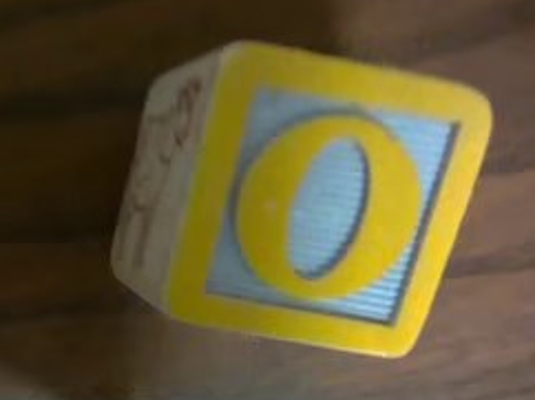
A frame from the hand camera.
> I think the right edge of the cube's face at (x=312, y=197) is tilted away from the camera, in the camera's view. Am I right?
Yes.
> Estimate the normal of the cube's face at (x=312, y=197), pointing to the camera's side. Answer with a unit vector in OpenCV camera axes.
[0.37, 0.04, -0.93]
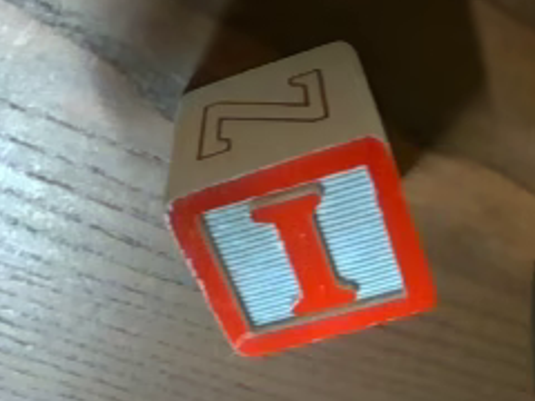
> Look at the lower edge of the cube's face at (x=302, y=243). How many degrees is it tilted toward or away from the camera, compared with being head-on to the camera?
38° away.
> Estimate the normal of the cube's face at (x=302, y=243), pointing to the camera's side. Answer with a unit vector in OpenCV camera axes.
[0.04, 0.56, -0.82]
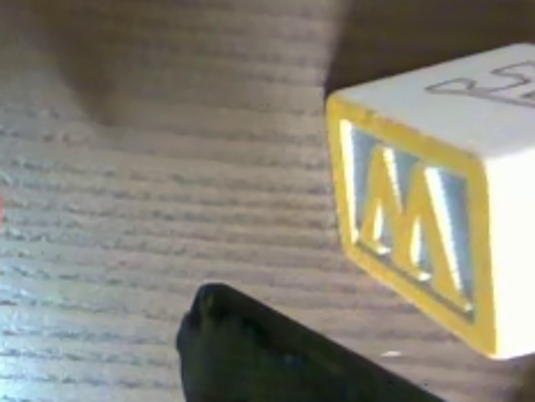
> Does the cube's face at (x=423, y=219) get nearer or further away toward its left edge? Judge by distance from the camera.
Further away.
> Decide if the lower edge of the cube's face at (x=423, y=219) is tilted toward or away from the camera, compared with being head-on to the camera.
Away.
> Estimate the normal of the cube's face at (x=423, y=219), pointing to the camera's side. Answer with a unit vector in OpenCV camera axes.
[-0.86, 0.29, -0.41]
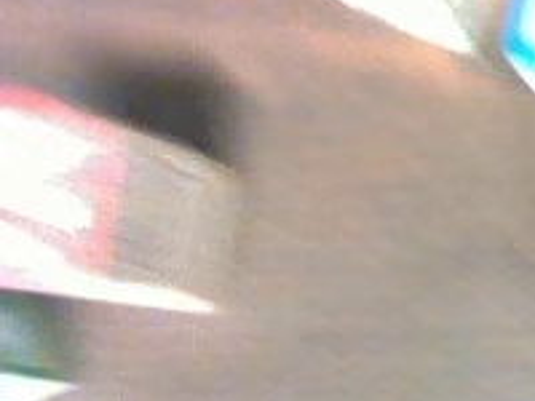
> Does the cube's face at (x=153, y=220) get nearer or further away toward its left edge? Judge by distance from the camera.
Nearer.
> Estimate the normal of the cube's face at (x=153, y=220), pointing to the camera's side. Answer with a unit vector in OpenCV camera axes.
[0.80, 0.08, -0.60]
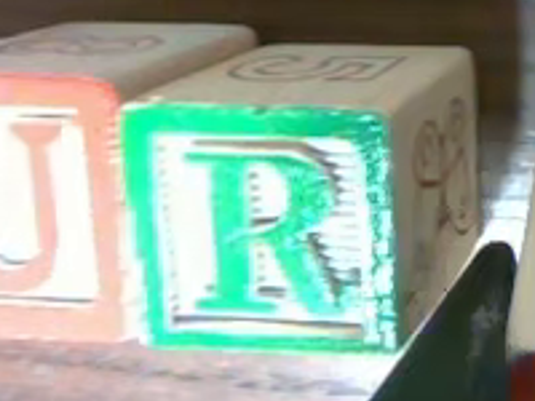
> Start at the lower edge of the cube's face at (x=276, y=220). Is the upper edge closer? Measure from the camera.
Yes.
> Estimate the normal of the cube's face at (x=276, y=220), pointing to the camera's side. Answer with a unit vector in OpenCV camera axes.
[-0.46, 0.34, -0.82]
